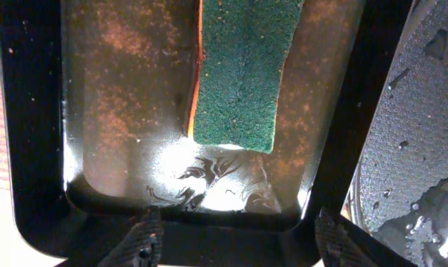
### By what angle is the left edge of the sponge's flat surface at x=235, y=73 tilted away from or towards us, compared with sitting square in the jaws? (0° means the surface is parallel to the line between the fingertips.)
7 degrees towards

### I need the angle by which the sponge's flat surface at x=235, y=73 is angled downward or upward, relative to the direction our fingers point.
8 degrees up

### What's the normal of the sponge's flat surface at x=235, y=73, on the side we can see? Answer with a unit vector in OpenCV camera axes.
(0.06, 0.31, -0.95)

